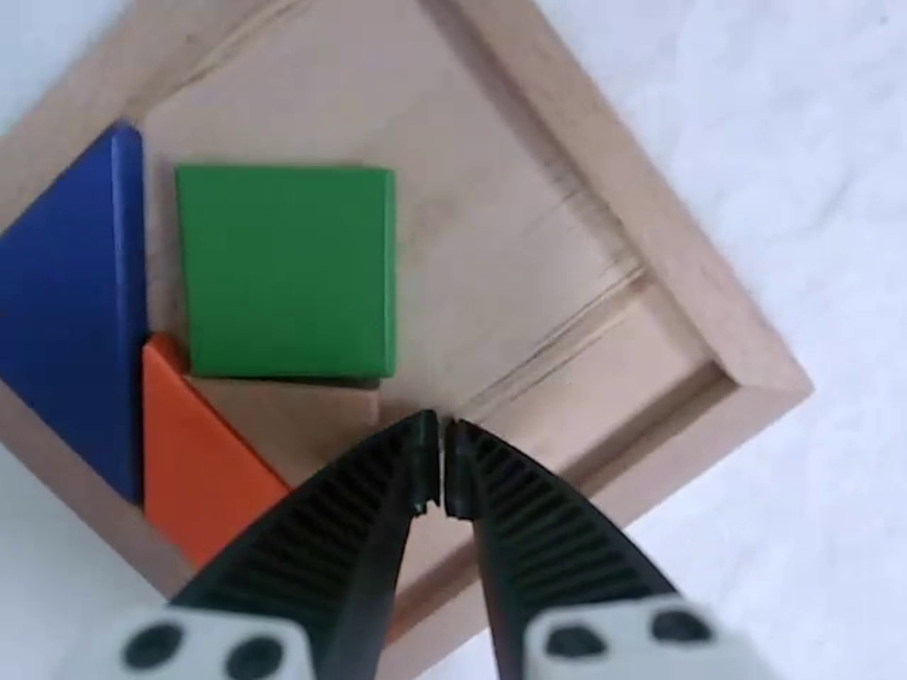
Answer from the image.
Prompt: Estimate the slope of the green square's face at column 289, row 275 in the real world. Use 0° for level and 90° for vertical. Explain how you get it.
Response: Normal (right, down, forward): (-0.02, 0.23, -0.97)
Up: (0.00, 0.25, -0.97)
Result: 2 deg.

